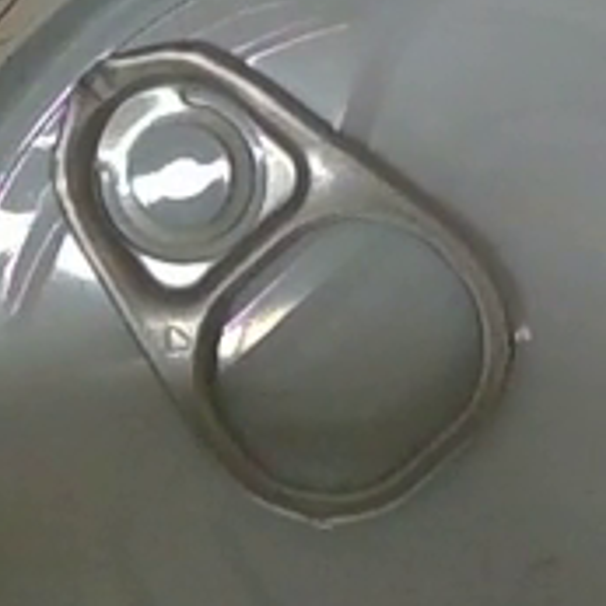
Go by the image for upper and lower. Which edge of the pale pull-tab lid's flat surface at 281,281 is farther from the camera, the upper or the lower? Lower
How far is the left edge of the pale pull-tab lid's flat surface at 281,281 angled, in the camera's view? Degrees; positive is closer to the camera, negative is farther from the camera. -9
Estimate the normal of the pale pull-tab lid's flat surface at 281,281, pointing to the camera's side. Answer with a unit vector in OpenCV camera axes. x=-0.13, y=0.20, z=-0.97
